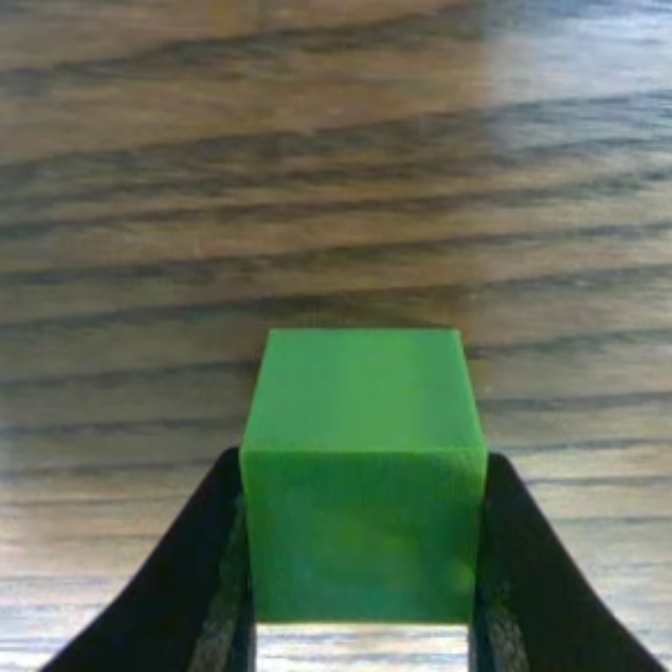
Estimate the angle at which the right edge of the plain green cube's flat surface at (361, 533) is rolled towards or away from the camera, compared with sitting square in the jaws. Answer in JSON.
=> {"direction": "away", "degrees": 1}
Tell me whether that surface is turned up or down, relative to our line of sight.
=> Down.
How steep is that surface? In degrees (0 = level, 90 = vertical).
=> 6 degrees.
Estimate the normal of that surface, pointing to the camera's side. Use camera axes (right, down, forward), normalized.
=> (-0.02, 0.38, -0.92)
